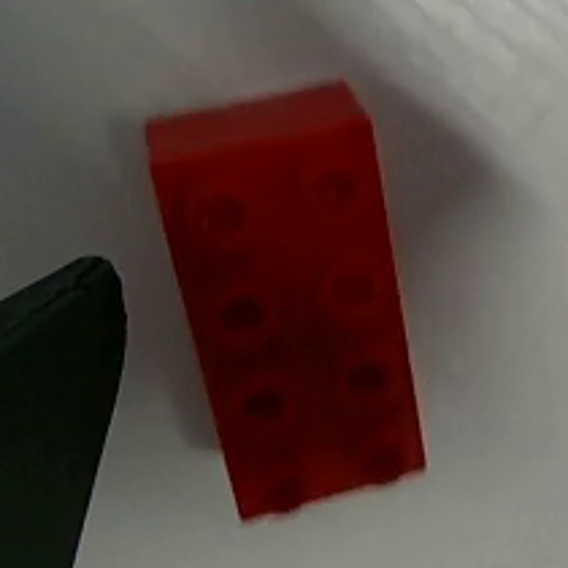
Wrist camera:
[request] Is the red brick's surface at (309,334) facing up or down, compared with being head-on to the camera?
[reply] down
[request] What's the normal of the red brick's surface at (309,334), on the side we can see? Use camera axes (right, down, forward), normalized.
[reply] (0.15, 0.47, -0.87)
